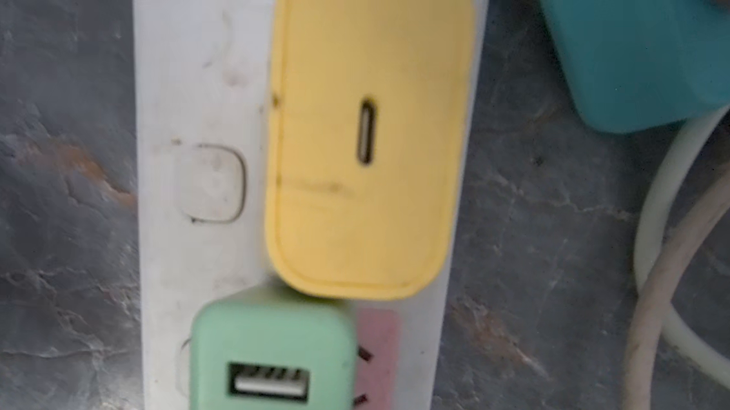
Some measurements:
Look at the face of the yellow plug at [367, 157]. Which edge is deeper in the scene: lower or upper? the upper edge
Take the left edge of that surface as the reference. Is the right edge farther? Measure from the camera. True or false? true
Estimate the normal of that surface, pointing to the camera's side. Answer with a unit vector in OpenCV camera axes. x=0.19, y=-0.19, z=-0.96
